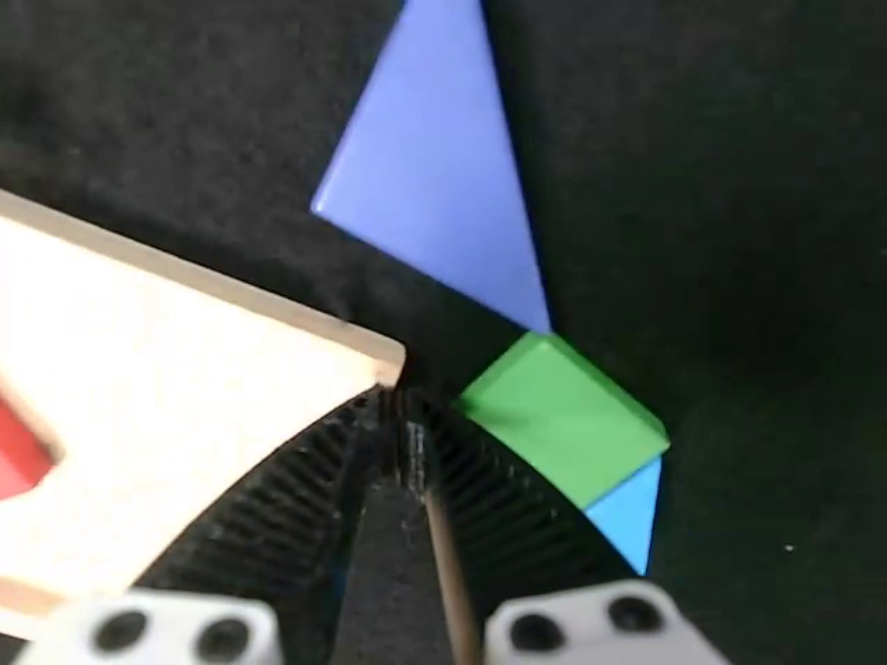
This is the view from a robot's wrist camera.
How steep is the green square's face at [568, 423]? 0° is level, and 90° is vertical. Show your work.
Normal (right, down, forward): x=-0.08, y=0.51, z=-0.86
Up: x=-0.04, y=0.51, z=-0.86
Result: 2 degrees
